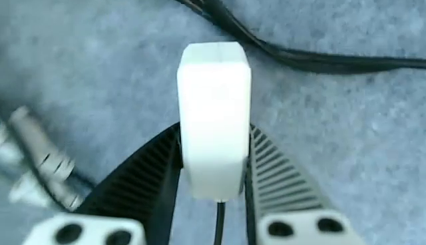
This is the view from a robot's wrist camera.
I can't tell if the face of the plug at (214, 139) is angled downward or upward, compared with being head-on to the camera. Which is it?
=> Down.
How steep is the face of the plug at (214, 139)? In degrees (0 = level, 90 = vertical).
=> 9°.
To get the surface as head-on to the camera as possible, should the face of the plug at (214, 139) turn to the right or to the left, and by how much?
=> Turn it right by 5°.
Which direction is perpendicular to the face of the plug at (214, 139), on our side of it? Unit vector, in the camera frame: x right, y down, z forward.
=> x=-0.07, y=0.54, z=-0.84
